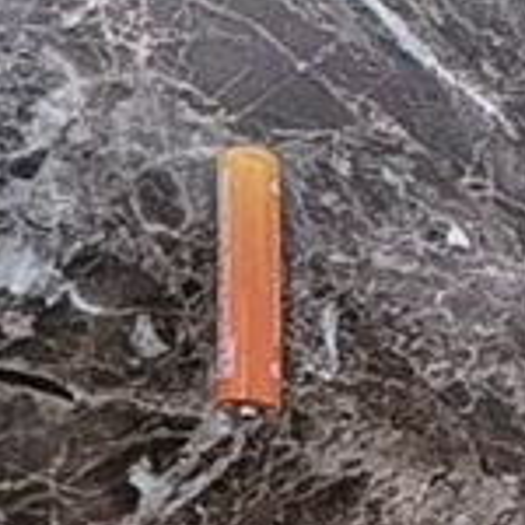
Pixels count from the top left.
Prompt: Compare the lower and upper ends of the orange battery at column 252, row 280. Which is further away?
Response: the upper end

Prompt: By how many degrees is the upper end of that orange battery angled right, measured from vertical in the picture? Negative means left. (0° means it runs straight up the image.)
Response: 1

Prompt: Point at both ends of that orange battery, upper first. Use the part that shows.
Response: column 252, row 148 and column 247, row 412

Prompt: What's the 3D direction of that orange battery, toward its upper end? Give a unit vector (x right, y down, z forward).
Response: (0.04, -0.91, 0.41)

